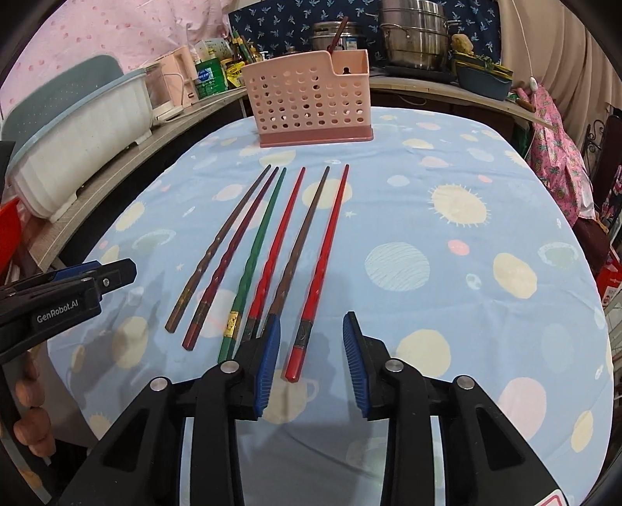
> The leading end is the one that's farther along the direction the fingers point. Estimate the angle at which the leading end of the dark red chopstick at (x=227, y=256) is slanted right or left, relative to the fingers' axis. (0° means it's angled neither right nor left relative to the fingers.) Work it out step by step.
Ends: upper (x=277, y=167); lower (x=186, y=349)
Axis, lower to upper (right, down, forward): x=0.20, y=-0.75, z=0.63
Fingers: x=0.00, y=-0.22, z=0.98
Result: 14° right.
